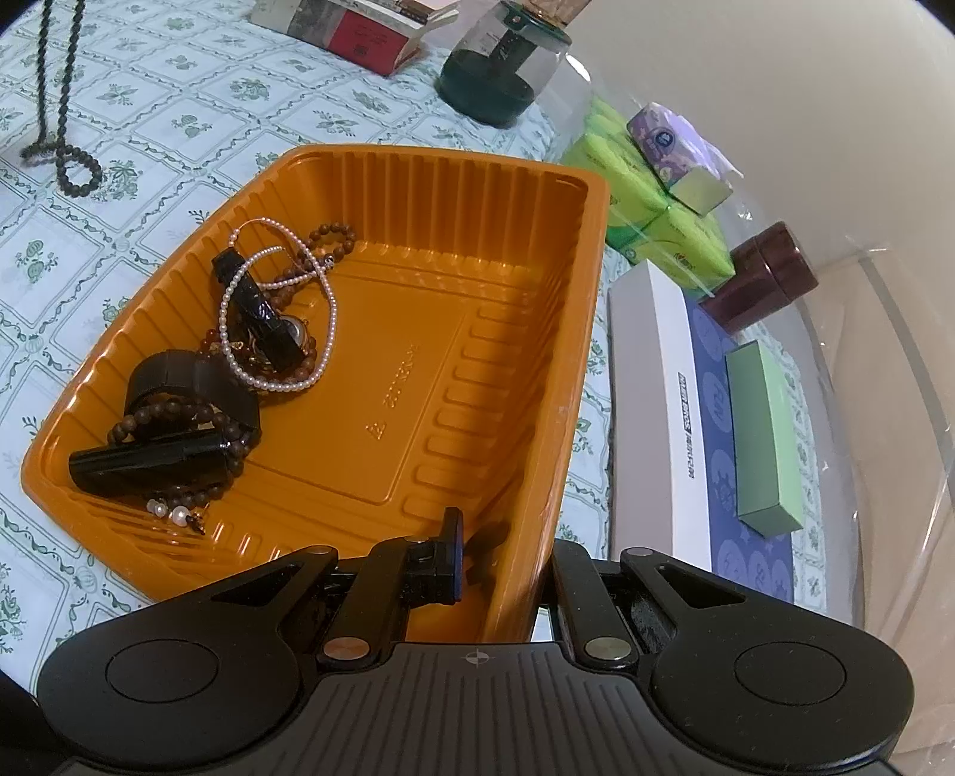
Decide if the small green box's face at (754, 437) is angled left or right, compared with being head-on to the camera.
left
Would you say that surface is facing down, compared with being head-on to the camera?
no
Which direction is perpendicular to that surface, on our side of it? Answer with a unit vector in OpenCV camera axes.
[-0.79, -0.48, -0.37]
